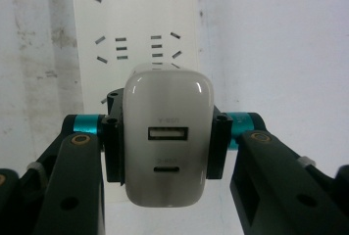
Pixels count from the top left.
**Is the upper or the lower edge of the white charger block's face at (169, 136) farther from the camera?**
Lower

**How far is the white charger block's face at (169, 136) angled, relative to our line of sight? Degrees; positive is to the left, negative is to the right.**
-7

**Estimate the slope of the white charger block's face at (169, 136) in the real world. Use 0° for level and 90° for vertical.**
14°

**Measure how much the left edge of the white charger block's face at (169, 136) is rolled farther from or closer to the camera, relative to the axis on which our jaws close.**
Farther by 1°

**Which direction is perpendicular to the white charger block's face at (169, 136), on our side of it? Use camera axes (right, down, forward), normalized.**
x=0.14, y=0.29, z=-0.95

